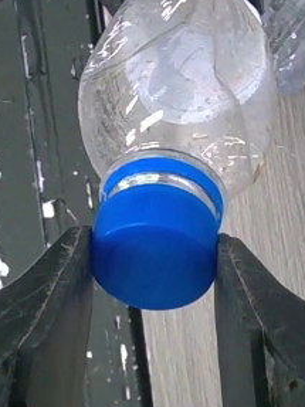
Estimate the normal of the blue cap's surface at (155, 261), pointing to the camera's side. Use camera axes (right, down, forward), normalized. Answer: x=-0.07, y=0.50, z=-0.86
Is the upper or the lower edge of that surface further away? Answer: Lower.
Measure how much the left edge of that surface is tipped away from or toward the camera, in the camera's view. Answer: 5 degrees away.
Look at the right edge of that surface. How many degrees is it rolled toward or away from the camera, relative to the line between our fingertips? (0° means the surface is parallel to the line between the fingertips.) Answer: 3 degrees toward.
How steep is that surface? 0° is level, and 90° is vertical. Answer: 32 degrees.
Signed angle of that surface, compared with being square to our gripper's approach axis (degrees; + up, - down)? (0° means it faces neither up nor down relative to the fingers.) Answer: 23
